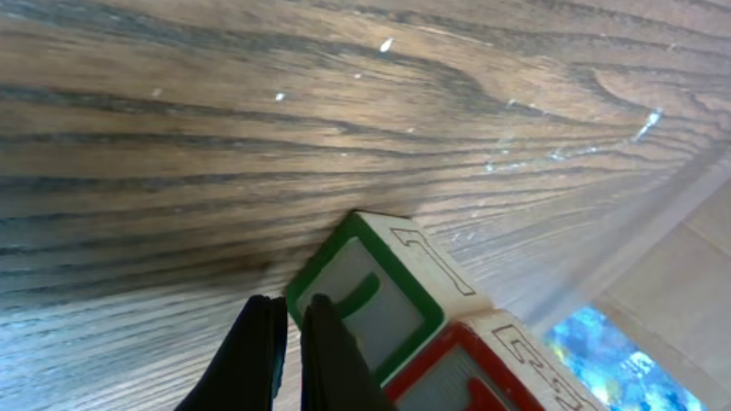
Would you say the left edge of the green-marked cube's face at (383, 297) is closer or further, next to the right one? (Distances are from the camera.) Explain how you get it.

Normal (right, down, forward): (-0.45, -0.18, -0.87)
Result: further

